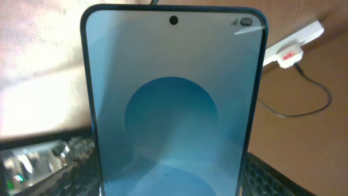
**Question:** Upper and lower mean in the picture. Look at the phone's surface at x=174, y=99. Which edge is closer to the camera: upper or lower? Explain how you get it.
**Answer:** Normal (right, down, forward): x=-0.01, y=0.28, z=-0.96
Result: upper

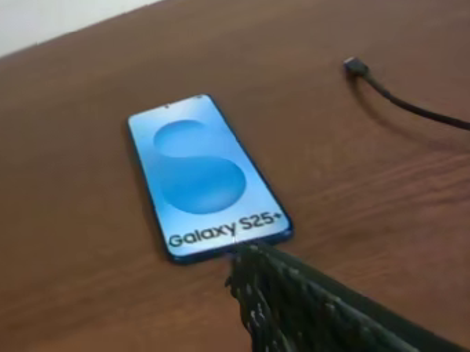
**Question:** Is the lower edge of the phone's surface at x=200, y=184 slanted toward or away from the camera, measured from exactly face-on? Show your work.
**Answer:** Normal (right, down, forward): x=-0.08, y=-0.70, z=-0.71
Result: toward

